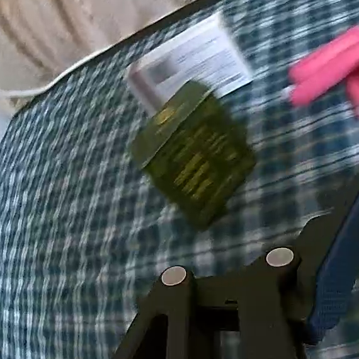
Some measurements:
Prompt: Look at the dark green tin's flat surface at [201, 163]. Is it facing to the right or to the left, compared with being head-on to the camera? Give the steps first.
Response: Normal (right, down, forward): [0.46, 0.34, -0.82]
Result: To the right.

